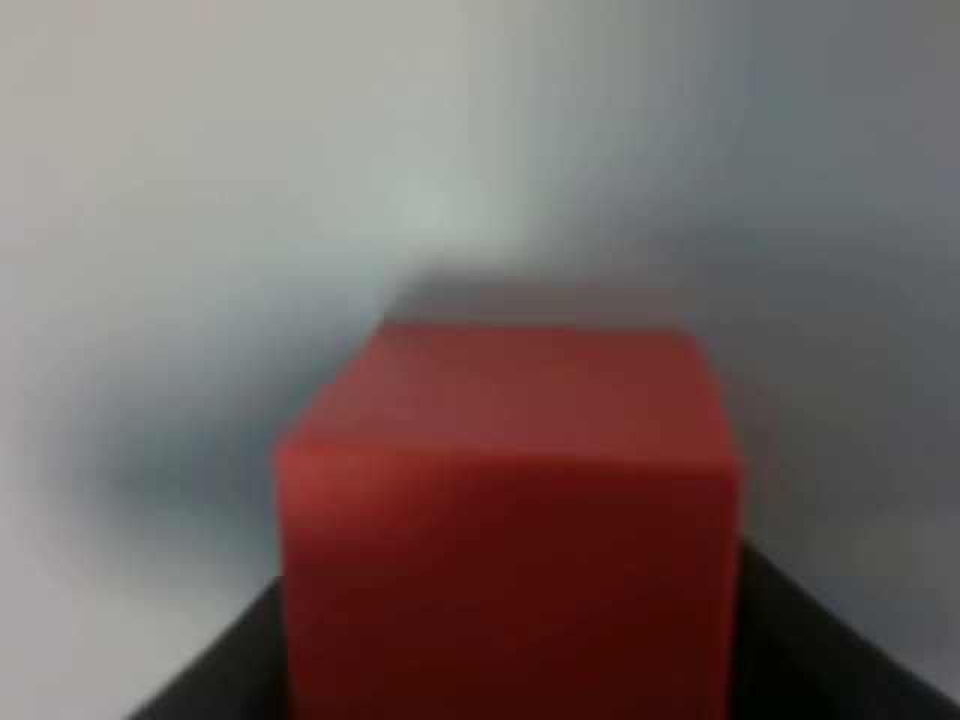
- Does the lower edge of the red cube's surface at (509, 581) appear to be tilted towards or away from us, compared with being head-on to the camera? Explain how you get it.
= Normal (right, down, forward): (-0.07, 0.20, -0.98)
Result: Away.
